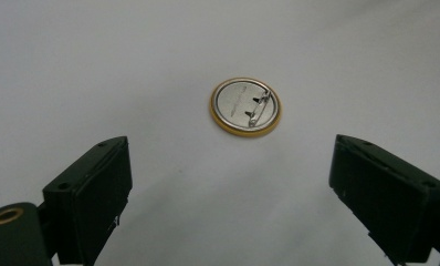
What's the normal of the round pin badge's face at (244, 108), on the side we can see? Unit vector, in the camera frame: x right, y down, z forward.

[0.08, -0.52, -0.85]

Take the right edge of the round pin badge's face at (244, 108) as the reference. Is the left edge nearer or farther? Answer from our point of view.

Nearer.

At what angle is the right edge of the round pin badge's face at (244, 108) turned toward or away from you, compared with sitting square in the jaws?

2 degrees away from me.

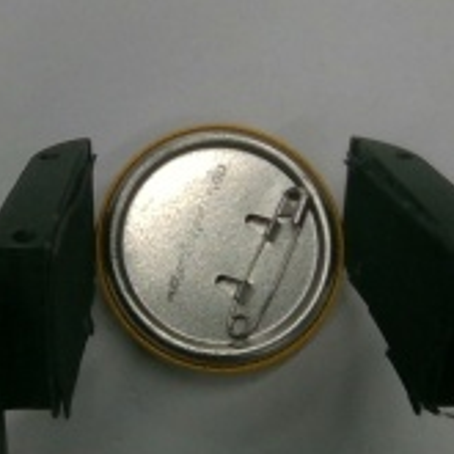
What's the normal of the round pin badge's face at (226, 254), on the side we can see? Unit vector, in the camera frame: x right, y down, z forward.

[0.12, -0.21, -0.97]

